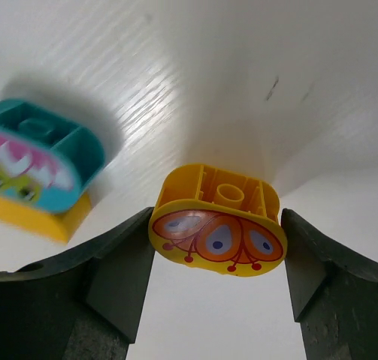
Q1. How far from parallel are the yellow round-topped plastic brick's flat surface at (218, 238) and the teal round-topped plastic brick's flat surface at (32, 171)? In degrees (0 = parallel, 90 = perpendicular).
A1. 2 degrees

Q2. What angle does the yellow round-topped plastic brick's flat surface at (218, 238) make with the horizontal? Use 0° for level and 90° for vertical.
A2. 4 degrees

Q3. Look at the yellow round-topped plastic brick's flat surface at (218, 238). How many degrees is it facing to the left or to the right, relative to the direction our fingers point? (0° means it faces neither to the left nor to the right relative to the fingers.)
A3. 0 degrees

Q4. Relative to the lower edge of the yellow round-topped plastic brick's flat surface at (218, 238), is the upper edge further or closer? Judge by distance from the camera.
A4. closer

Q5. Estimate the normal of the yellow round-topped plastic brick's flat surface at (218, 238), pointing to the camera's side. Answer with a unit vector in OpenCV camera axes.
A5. (-0.13, 0.48, -0.87)

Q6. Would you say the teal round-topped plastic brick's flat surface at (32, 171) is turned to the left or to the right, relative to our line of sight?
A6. left

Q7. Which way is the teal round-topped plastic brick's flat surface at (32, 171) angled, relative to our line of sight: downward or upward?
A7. down

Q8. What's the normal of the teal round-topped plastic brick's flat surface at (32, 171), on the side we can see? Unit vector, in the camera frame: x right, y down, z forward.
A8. (-0.14, 0.50, -0.85)

